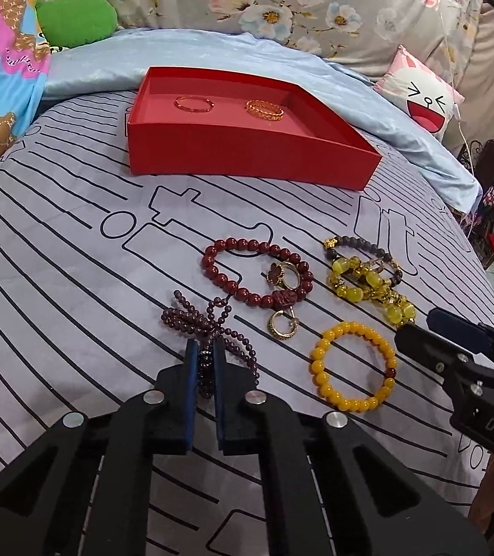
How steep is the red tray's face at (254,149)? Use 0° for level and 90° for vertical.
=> 89 degrees
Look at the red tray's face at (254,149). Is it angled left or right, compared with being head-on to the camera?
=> right
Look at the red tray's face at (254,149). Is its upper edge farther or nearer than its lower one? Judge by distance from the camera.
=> nearer
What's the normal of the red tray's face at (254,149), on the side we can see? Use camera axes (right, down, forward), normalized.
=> [0.18, 0.86, -0.48]
